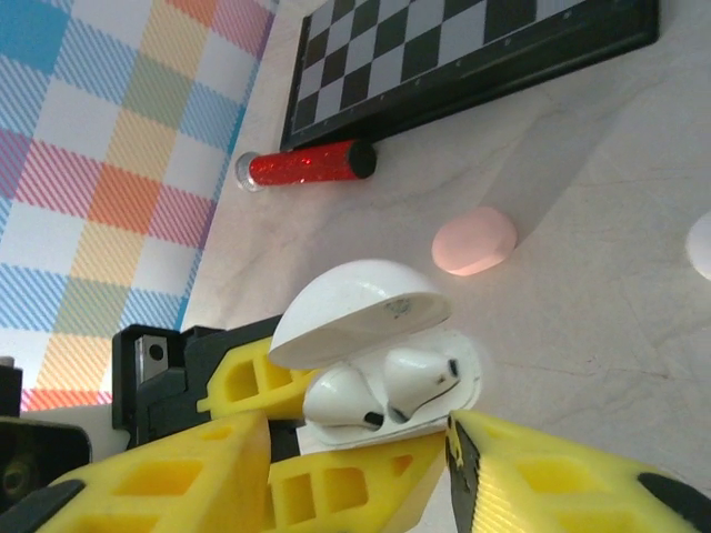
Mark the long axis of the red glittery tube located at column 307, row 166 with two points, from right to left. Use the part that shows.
column 376, row 157 and column 237, row 175
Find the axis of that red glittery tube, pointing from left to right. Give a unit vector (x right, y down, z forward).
[0.70, 0.09, -0.71]
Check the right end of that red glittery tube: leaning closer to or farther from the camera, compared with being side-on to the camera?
closer
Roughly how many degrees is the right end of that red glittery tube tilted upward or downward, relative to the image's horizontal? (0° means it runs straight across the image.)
up by 7 degrees
